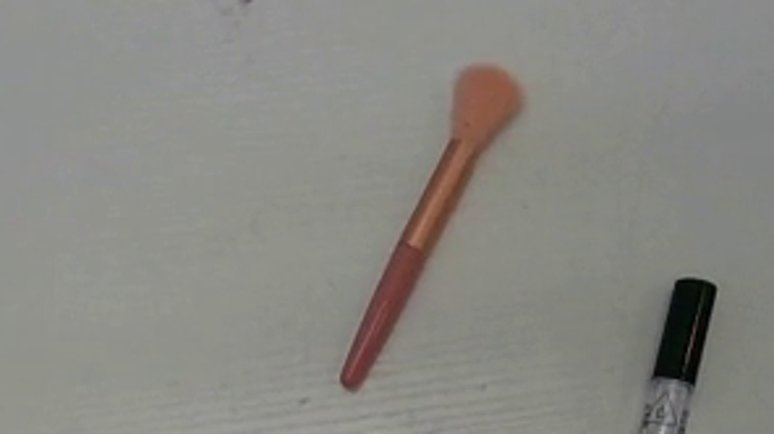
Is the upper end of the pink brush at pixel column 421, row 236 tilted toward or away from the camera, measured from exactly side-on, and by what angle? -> Away from the camera by 18 degrees.
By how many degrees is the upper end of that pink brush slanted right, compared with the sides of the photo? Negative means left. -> 27
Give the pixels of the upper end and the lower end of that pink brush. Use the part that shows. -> column 503, row 70 and column 345, row 387
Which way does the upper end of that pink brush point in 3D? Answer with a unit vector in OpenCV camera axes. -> (0.44, -0.85, 0.30)
